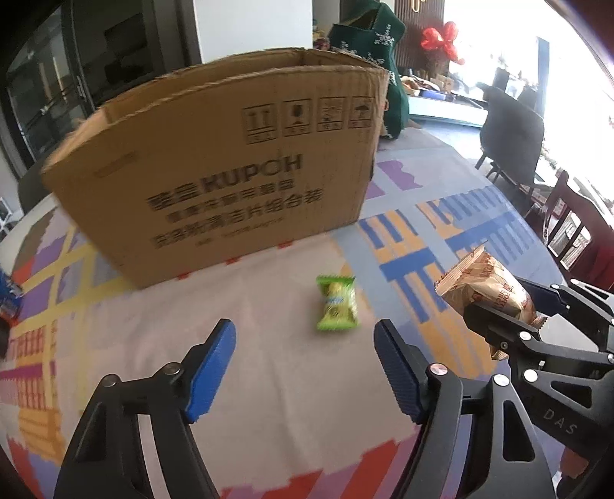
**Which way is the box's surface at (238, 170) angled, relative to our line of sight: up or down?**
Down.

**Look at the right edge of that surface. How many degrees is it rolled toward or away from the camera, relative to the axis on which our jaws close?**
20° away.

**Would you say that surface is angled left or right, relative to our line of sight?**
Right.

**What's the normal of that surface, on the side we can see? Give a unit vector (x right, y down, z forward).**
[0.34, 0.77, -0.53]

